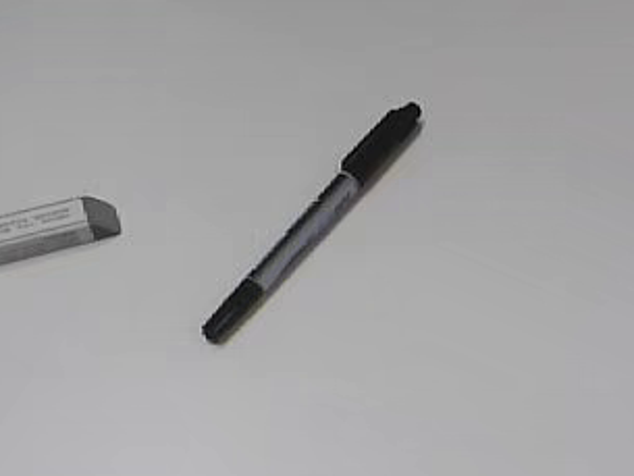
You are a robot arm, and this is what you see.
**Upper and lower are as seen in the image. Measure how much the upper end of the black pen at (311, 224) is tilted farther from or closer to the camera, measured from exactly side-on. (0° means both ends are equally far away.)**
farther by 29°

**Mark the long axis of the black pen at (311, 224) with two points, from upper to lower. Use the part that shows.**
(415, 103) and (209, 340)

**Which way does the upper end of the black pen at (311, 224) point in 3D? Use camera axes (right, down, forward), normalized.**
(0.58, -0.67, 0.46)

